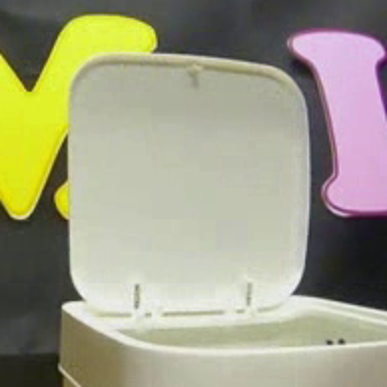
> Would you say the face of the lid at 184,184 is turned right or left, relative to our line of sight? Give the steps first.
Normal (right, down, forward): (0.38, -0.05, -0.92)
Result: Right.
